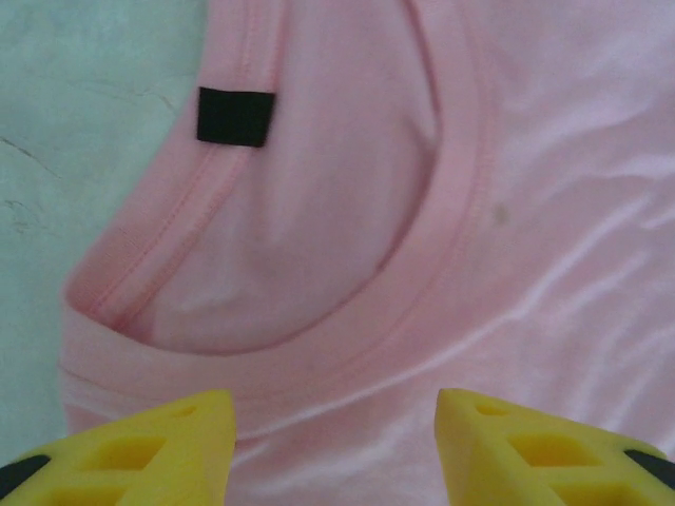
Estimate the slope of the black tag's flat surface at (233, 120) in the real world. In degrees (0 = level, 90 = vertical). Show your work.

Normal (right, down, forward): [0.23, 0.04, -0.97]
Up: [0.21, 0.03, -0.98]
Result: 1 deg

